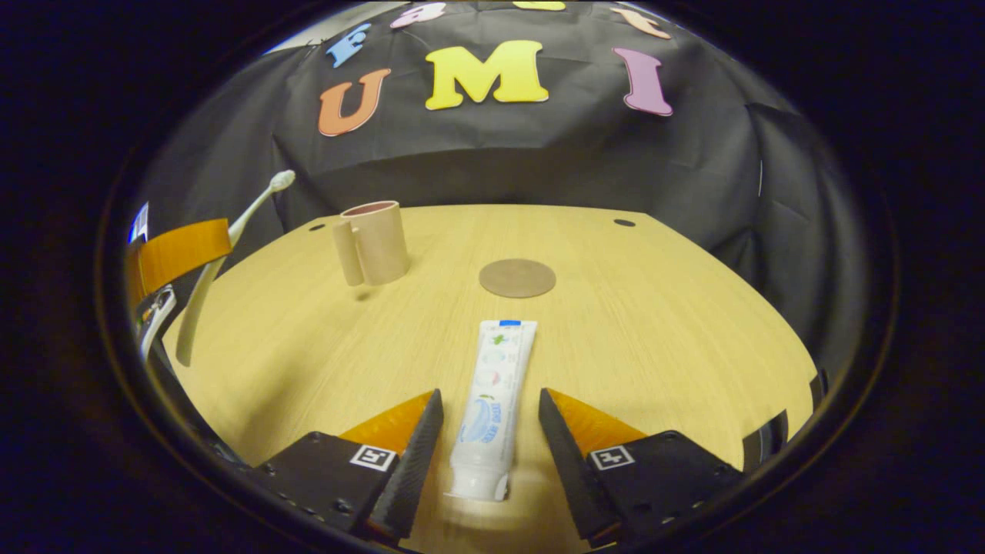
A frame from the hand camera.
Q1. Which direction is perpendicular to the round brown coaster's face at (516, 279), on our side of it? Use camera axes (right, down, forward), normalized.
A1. [-0.01, -0.85, -0.53]

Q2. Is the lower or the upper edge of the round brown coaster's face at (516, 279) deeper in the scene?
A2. Upper

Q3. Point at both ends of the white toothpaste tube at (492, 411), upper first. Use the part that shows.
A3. (509, 318) and (473, 499)

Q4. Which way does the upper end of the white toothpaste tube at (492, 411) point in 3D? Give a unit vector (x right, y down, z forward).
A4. [0.15, -0.54, 0.83]

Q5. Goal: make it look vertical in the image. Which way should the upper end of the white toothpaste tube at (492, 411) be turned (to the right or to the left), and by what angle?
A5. Turn it 11 deg left

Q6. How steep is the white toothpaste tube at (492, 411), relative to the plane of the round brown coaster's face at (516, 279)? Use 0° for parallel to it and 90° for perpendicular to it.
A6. 1 deg

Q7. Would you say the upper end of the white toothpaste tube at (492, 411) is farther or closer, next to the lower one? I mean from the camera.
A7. Farther

